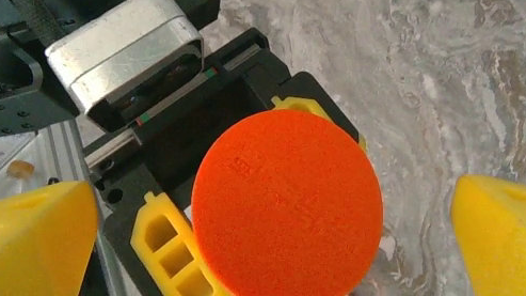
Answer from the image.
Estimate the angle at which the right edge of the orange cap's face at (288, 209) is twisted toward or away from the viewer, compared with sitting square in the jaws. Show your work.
Normal (right, down, forward): (0.06, -0.20, -0.98)
Line between the fingertips: (1.00, -0.02, -0.02)
Result: away by 5 deg
